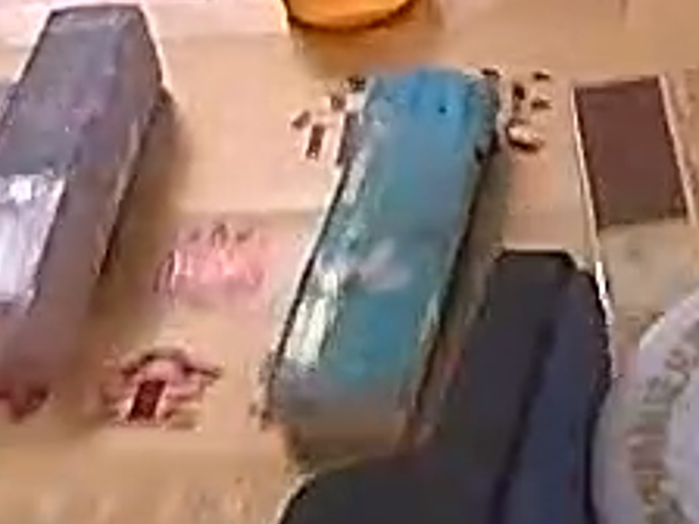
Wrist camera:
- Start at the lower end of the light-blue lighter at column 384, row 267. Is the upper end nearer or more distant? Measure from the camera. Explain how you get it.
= Ends: upper column 448, row 62; lower column 323, row 472
Axis, lower to upper (right, down, forward): x=0.24, y=-0.71, z=0.66
Result: more distant
